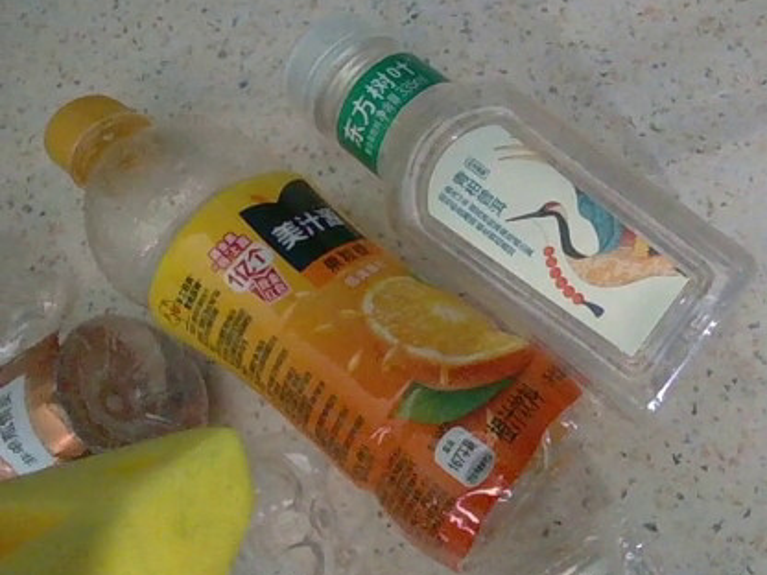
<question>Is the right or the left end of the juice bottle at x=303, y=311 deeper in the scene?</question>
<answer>The left end.</answer>
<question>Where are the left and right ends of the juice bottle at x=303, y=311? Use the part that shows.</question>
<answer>x=63, y=106 and x=515, y=489</answer>
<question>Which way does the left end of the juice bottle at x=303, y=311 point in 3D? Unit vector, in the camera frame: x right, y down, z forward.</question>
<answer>(-0.71, -0.59, 0.38)</answer>
